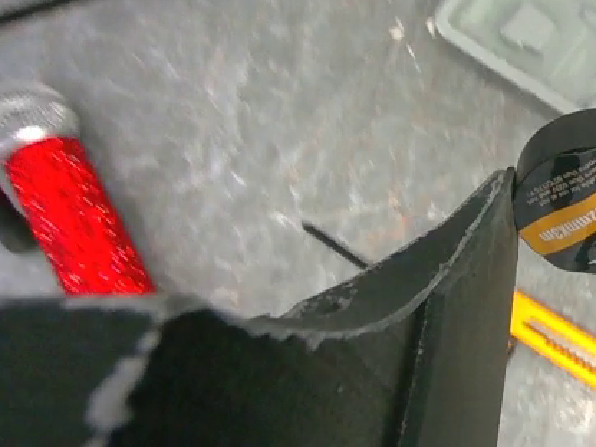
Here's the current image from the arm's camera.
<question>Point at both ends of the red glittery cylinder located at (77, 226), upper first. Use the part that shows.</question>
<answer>(29, 143) and (123, 306)</answer>
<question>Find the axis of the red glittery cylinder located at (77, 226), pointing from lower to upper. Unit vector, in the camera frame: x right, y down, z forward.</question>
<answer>(-0.49, -0.84, 0.23)</answer>
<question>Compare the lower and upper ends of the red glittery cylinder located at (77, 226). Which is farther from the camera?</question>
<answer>the upper end</answer>
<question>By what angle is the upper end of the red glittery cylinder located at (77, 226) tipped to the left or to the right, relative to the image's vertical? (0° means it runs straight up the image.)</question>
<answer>30° to the left</answer>
